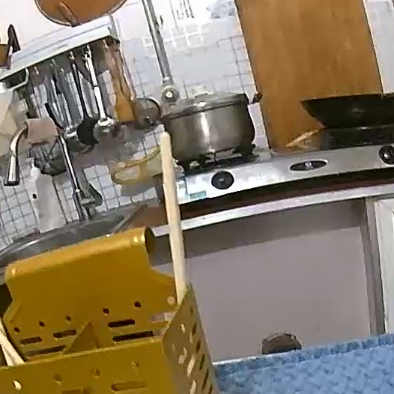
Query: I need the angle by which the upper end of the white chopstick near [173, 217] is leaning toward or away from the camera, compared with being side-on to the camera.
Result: 0 deg
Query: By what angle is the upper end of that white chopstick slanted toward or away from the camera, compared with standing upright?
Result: 11 deg away
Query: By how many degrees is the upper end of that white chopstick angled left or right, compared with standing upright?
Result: 8 deg right
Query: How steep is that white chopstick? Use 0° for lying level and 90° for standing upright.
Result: 76 deg
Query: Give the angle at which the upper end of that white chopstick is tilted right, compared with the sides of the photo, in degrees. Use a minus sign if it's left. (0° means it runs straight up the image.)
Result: -6
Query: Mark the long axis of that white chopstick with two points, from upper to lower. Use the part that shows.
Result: [164, 131] and [183, 303]
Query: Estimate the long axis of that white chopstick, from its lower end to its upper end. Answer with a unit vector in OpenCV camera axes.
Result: x=-0.11, y=-0.99, z=0.04
